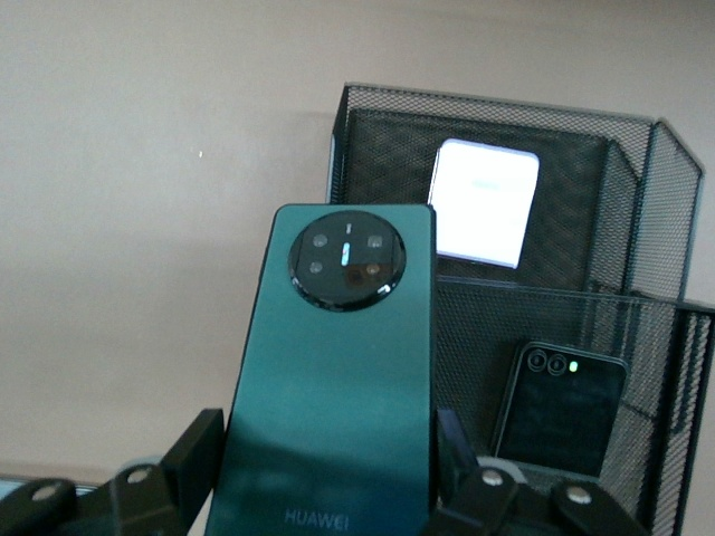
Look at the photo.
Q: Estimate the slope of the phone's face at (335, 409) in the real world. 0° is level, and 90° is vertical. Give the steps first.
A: Normal (right, down, forward): [-0.10, -0.39, -0.92]
Up: [0.00, 0.09, -1.00]
Result: 29°.
